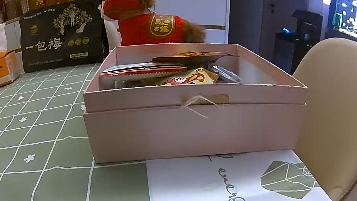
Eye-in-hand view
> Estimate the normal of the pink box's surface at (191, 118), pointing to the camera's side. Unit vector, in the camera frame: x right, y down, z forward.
x=0.11, y=0.37, z=-0.92
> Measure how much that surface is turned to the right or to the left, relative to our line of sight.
10 degrees to the right
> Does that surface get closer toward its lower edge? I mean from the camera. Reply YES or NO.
NO
